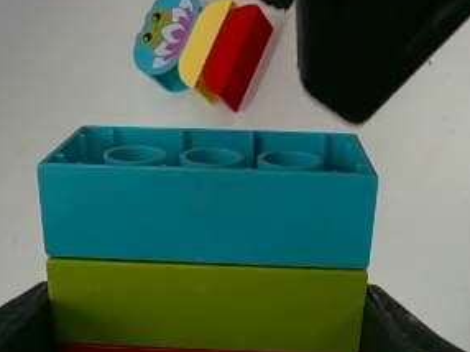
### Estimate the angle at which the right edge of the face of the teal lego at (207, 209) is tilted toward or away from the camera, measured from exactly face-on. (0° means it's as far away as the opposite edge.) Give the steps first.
Normal (right, down, forward): [-0.06, 0.27, -0.96]
Result: 6 degrees toward

